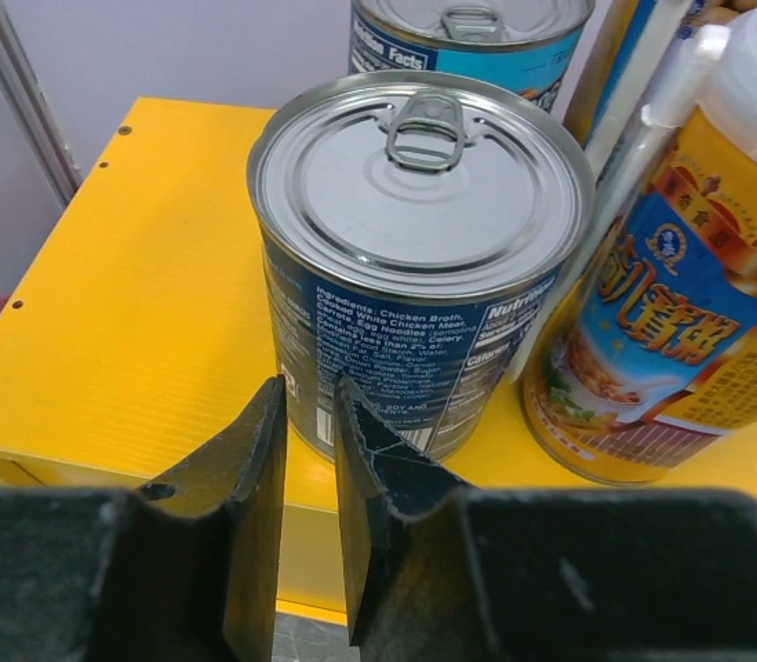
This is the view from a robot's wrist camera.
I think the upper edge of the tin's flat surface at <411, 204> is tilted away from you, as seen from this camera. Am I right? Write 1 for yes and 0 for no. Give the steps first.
Normal (right, down, forward): [0.12, -0.55, -0.83]
Result: 1
